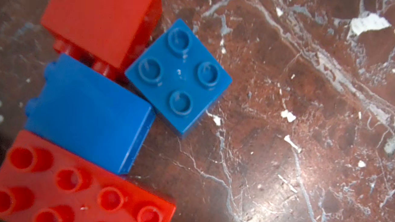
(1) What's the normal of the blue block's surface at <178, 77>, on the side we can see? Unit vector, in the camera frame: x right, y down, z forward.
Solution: (0.07, -0.25, -0.97)
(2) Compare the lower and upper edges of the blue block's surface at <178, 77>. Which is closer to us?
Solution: Lower
